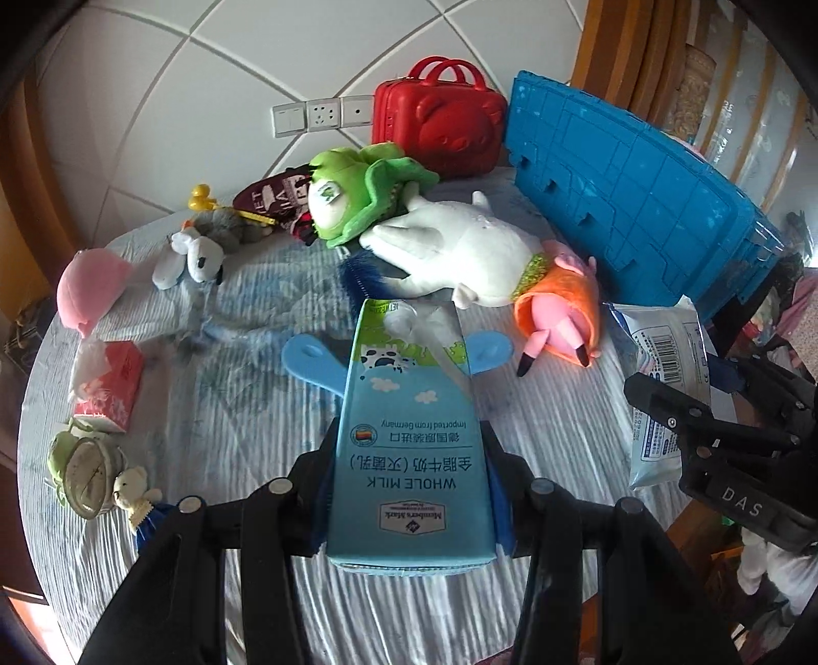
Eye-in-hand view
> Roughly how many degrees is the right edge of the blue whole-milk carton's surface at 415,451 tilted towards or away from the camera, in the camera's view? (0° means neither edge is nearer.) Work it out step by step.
Normal (right, down, forward): [0.01, -0.74, -0.67]
Result: 2° away from the camera
